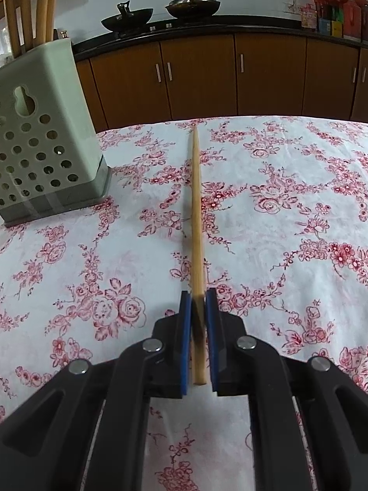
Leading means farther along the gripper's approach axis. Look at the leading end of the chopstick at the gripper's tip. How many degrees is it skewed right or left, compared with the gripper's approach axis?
left by 1 degree
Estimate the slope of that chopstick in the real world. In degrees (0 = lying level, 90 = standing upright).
1 degree
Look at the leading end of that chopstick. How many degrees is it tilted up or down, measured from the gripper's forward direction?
up by 35 degrees
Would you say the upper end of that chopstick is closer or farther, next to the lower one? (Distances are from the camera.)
farther
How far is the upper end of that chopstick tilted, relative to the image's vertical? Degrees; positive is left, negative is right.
1
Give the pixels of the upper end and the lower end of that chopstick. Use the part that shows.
195,126 and 200,384
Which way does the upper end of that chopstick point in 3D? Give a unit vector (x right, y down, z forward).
x=0.02, y=-0.78, z=0.63
